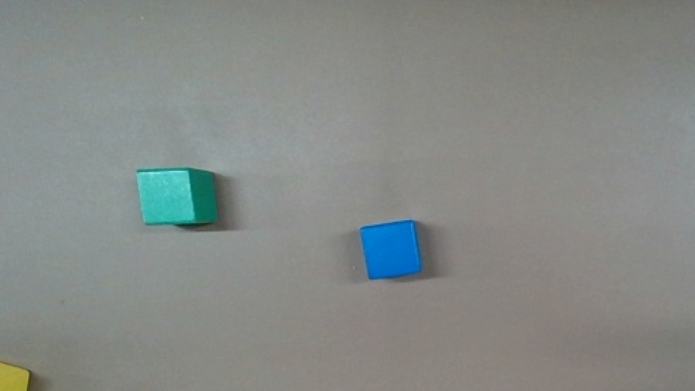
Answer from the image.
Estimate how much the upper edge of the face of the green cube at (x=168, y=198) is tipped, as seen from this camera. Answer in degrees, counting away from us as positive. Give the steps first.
Normal (right, down, forward): (-0.17, -0.05, -0.98)
Result: 1
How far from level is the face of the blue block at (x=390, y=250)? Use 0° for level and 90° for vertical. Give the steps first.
Normal (right, down, forward): (-0.20, -0.08, -0.98)
Up: (-0.18, -0.05, -0.98)
Result: 2°
